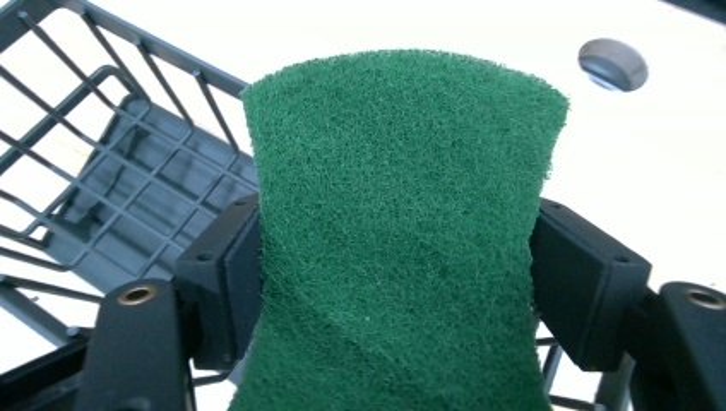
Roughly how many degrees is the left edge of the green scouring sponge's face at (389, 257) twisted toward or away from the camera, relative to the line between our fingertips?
2 degrees away
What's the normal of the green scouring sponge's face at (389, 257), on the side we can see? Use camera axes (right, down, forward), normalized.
(-0.03, -0.07, -1.00)
